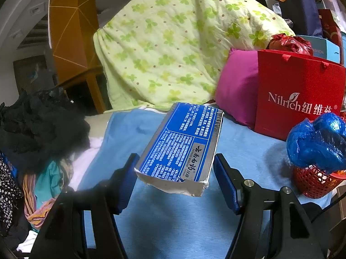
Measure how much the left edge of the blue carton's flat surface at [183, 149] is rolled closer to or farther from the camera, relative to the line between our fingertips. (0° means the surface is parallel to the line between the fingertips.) 5 degrees farther
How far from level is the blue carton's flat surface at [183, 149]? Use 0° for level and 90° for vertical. 18 degrees
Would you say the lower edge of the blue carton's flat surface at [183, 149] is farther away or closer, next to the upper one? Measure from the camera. closer
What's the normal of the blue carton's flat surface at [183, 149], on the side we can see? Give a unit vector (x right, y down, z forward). x=-0.08, y=-0.69, z=-0.72
